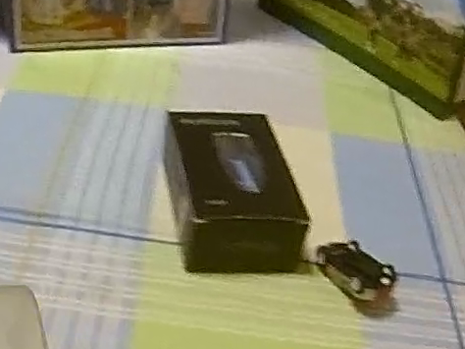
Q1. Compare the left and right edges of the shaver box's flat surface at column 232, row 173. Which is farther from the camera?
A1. The right edge

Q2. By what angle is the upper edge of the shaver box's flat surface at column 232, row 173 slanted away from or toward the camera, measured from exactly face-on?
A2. Away from the camera by 55 deg

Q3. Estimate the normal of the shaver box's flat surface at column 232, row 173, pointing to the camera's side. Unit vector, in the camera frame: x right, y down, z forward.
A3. x=0.16, y=-0.81, z=-0.57

